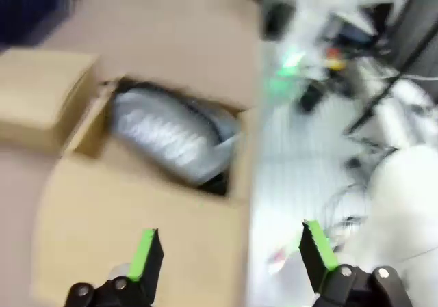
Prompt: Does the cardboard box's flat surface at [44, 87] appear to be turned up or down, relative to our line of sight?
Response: up

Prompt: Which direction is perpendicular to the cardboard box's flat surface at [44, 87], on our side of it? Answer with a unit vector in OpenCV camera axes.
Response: x=0.25, y=-0.49, z=-0.83

